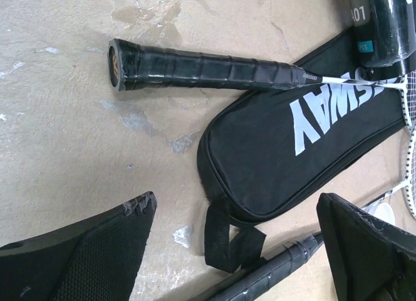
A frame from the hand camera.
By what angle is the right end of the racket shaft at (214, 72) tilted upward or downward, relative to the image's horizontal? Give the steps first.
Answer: Ends: right (309, 81); left (108, 62)
Result: Downward by 5°.
